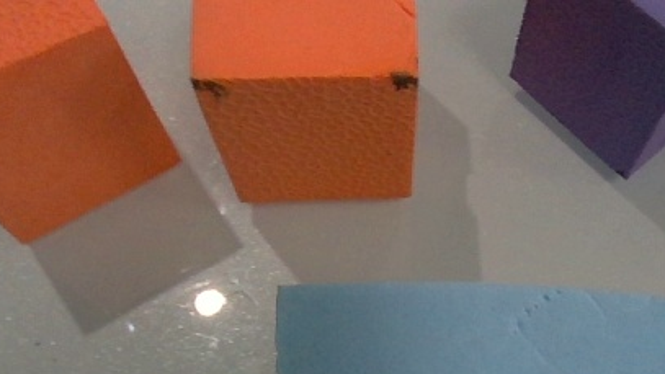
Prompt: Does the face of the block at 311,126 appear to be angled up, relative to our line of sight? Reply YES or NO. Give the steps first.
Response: Normal (right, down, forward): x=0.02, y=0.85, z=-0.52
Result: NO

